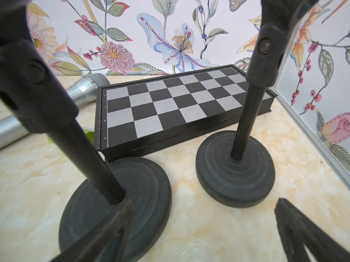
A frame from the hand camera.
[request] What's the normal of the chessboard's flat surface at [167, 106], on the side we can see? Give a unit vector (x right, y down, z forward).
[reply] x=-0.08, y=-0.71, z=-0.70
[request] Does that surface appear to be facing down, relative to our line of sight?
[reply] no
